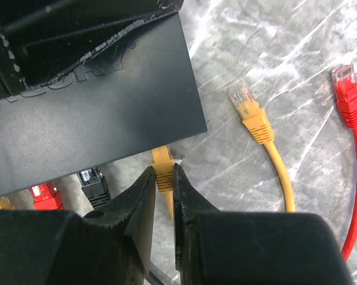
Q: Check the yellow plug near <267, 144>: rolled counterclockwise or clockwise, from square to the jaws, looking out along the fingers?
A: Counterclockwise
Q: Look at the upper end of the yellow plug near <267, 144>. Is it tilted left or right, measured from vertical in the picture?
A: Left
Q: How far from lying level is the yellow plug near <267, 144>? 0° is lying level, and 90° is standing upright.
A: 5°
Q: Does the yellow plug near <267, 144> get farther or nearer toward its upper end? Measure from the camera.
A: Nearer
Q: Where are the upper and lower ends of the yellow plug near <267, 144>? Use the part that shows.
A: <237, 86> and <300, 209>
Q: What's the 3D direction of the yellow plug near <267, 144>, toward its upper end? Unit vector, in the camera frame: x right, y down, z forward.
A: (-0.53, -0.75, -0.39)
